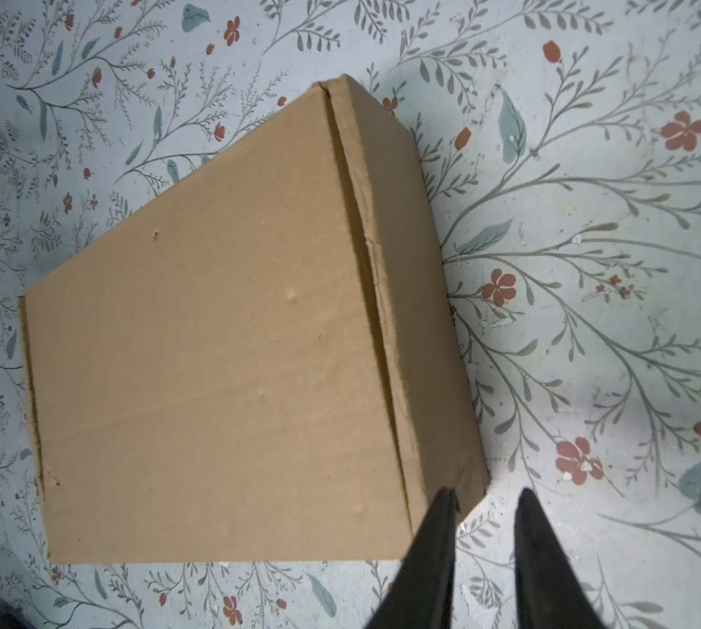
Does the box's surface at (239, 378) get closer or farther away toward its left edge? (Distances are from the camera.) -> Farther away
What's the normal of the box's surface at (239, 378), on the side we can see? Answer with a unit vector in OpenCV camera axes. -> (-0.68, 0.02, -0.73)
